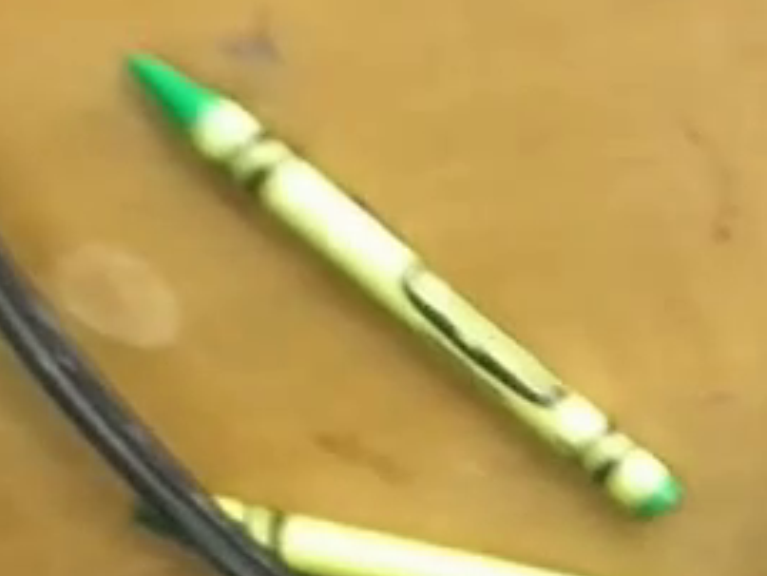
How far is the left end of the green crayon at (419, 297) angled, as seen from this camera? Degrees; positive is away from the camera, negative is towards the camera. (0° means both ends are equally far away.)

3

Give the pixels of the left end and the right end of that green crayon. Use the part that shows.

(133, 54) and (669, 511)

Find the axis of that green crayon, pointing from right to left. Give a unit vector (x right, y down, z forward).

[-0.73, -0.68, 0.06]

